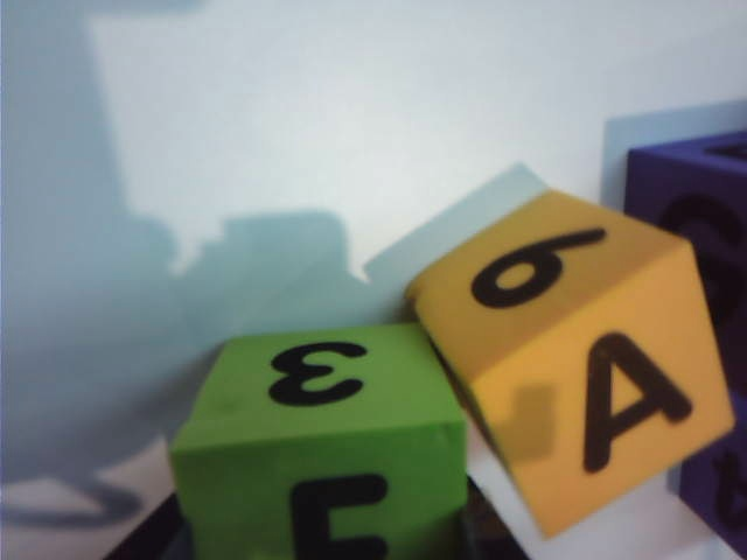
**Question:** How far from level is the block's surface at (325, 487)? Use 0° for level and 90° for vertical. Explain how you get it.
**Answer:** Normal (right, down, forward): [0.09, 0.26, -0.96]
Up: [0.23, 0.36, -0.90]
Result: 11 degrees

